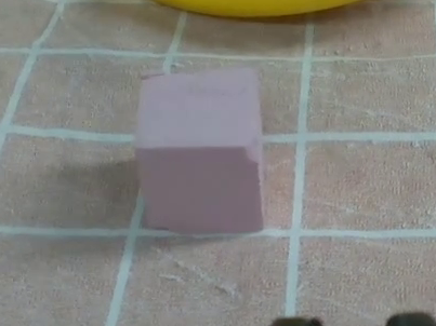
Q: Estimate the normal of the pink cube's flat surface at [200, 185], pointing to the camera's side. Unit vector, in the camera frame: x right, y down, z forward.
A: [-0.08, 0.69, -0.72]
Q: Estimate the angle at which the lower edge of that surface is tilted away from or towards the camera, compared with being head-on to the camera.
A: Away by 45°.
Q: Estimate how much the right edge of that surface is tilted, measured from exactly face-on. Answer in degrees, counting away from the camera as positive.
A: -7
